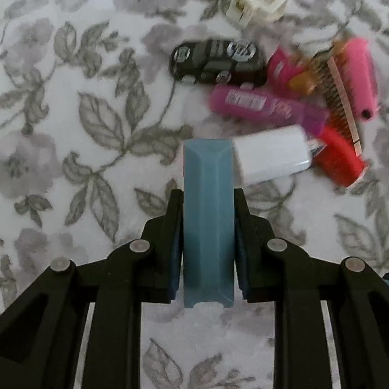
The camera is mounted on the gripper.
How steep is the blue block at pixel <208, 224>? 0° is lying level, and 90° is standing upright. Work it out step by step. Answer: Ends: upper <208, 139>; lower <208, 307>
Axis, lower to upper (right, down, forward): [0.00, -1.00, 0.06]
Up: [0.00, -0.11, -0.99]
Result: 3 deg
